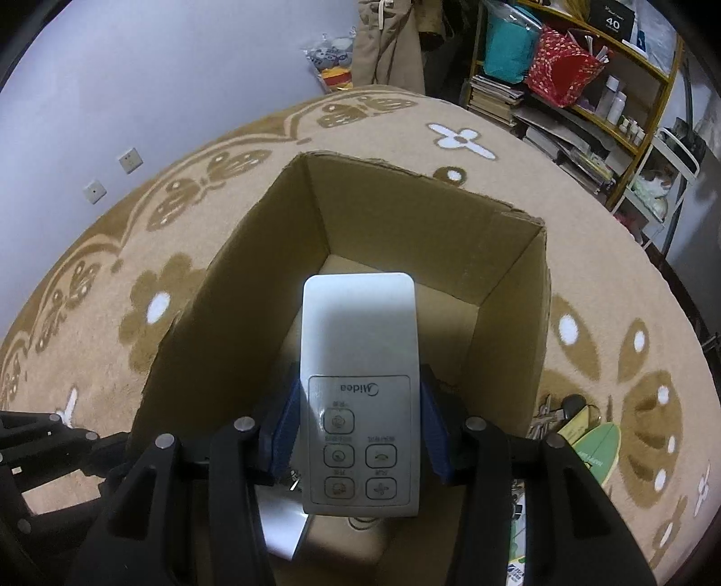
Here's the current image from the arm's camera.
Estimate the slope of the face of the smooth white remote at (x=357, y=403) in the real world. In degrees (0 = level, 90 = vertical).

9 degrees

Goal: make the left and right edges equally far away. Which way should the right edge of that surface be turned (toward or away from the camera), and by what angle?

turn it away from the camera by 3 degrees

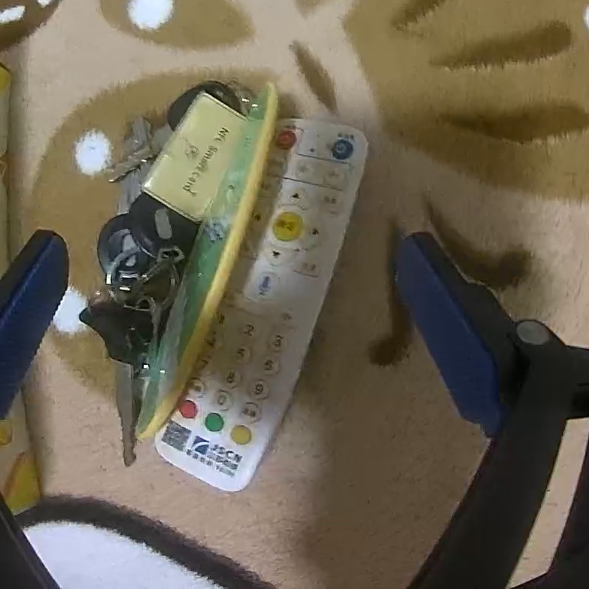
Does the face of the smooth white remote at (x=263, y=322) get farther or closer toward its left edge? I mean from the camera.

farther

